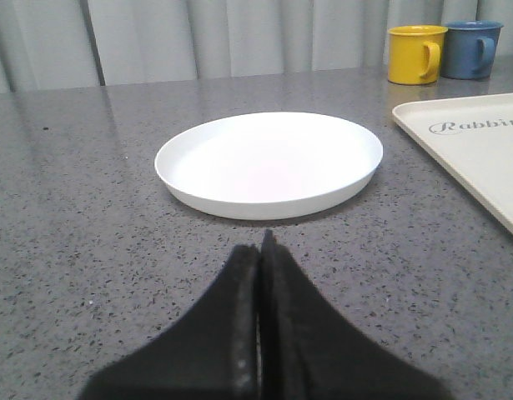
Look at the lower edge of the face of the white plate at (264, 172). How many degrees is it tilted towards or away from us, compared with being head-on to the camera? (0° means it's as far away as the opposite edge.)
Towards by 63°.
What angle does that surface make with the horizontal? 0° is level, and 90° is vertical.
2°.
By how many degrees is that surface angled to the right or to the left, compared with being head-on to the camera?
Left by 7°.
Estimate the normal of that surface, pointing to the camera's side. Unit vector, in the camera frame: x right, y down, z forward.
x=-0.06, y=-0.85, z=-0.52
